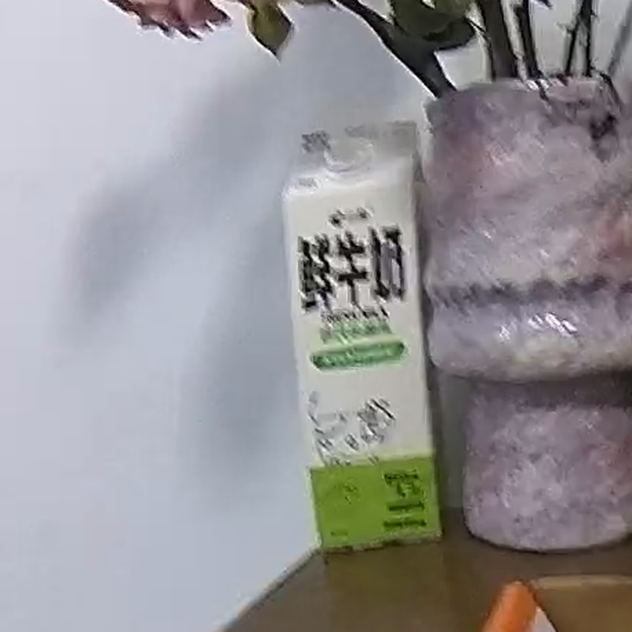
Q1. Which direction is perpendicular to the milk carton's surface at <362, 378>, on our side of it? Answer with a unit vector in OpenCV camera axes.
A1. (-0.23, 0.09, -0.97)

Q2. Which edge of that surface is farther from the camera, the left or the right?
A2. The left edge

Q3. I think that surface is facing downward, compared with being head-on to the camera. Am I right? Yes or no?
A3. Yes

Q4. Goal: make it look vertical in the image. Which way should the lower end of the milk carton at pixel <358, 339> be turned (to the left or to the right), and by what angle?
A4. Turn it to the left by 4 degrees

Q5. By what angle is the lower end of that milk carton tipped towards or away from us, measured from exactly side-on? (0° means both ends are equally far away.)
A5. Away from us by 5 degrees

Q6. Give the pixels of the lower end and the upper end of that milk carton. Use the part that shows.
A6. <379, 548> and <350, 131>

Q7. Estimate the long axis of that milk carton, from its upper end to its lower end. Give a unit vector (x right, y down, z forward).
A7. (0.10, 0.99, 0.06)

